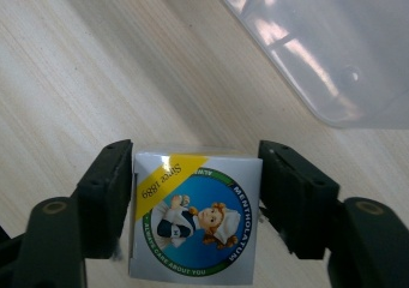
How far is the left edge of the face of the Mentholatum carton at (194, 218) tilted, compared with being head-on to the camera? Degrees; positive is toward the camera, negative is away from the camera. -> 5
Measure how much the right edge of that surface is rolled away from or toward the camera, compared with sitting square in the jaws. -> toward the camera by 1 degree
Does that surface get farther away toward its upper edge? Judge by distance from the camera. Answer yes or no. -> no
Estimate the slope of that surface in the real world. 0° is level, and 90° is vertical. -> 2 degrees
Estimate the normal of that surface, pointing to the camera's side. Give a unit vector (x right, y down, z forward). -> [0.12, 0.08, -0.99]
